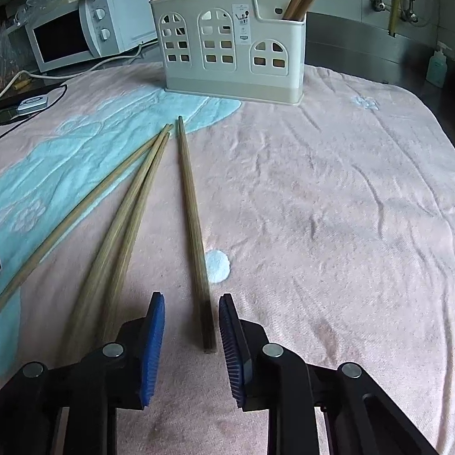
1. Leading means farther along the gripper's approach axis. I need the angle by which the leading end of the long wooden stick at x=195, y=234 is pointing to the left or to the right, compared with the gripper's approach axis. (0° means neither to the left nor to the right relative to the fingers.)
to the left by 6°
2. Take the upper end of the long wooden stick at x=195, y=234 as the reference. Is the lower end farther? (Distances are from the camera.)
no
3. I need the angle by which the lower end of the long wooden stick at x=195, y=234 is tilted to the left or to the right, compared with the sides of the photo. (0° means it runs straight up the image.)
to the right by 7°
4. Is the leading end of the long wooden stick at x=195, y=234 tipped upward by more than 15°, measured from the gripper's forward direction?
yes
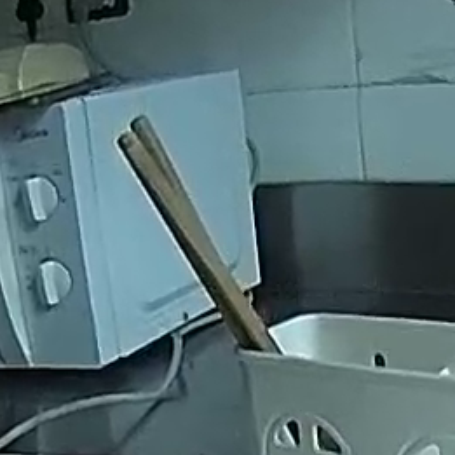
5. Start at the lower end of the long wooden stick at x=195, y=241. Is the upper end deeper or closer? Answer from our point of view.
closer
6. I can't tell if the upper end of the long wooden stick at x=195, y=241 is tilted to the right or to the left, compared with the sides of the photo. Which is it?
to the left
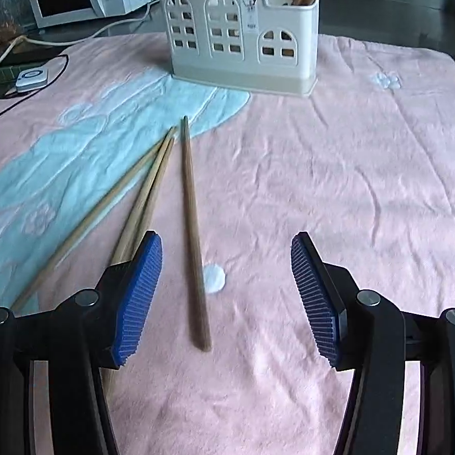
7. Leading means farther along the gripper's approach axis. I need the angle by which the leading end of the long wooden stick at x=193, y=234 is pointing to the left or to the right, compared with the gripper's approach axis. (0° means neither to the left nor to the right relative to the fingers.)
to the left by 9°
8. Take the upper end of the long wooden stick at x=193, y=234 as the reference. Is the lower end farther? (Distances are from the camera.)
no
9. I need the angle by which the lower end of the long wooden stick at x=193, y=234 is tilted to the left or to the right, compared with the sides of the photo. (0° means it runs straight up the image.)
to the right by 5°
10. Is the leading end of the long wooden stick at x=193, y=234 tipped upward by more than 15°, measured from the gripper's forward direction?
yes
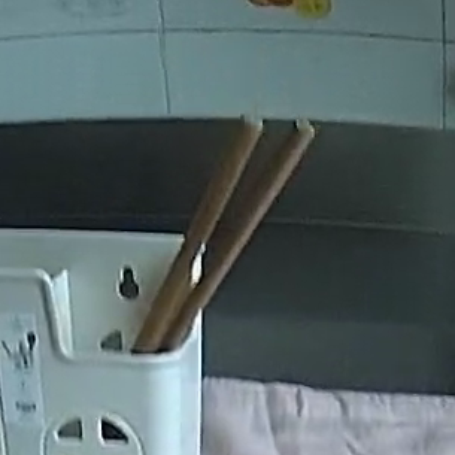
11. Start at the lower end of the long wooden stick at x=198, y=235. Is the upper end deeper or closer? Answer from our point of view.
closer
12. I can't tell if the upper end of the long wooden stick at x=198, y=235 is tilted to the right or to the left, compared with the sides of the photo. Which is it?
to the right
